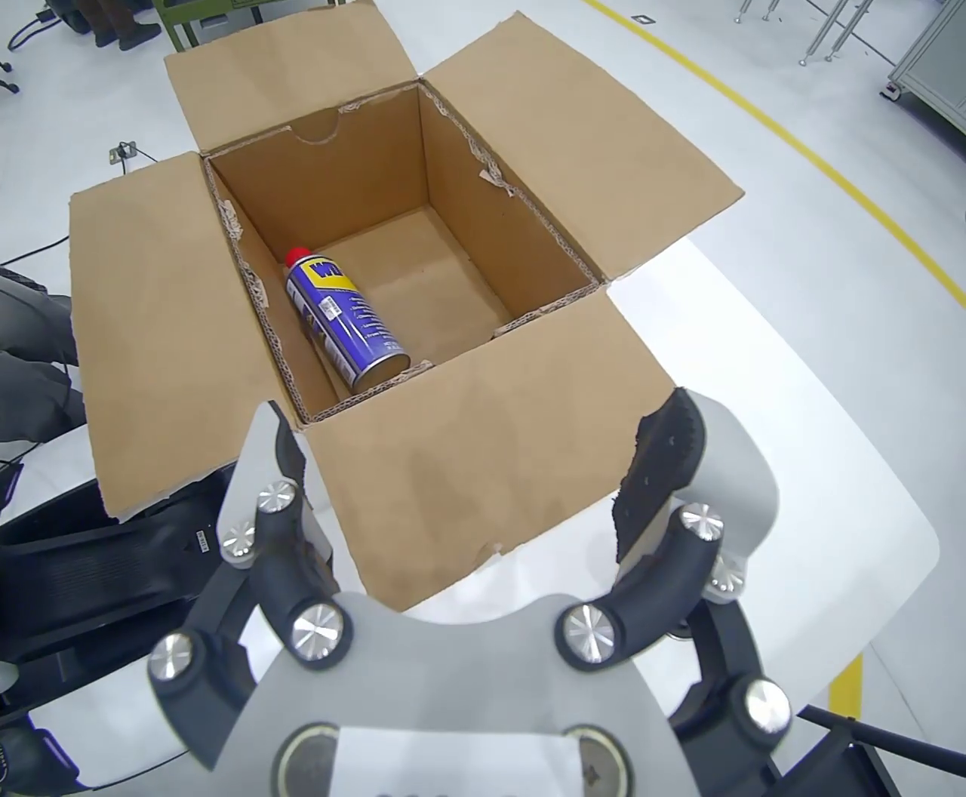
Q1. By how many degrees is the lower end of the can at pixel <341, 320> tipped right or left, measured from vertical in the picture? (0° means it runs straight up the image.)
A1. right by 34 degrees

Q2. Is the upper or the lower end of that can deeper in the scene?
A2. the upper end

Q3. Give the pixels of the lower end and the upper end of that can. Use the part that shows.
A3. <384, 384> and <294, 248>

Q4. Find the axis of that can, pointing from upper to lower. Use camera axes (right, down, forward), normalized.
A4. (0.59, 0.77, -0.23)

